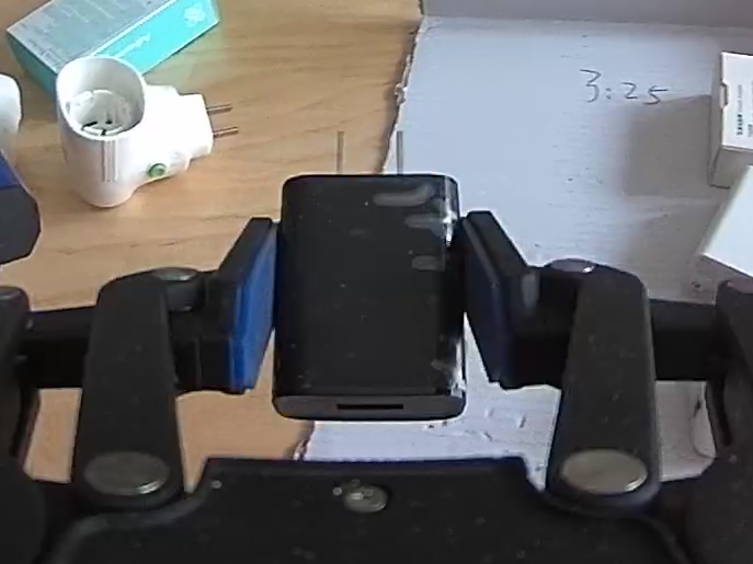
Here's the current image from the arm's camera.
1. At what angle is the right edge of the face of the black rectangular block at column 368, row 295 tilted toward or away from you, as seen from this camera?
3° toward me
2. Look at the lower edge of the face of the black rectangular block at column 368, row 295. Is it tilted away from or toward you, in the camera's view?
toward me
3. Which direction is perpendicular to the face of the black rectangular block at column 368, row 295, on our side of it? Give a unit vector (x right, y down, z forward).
(-0.04, -0.39, -0.92)
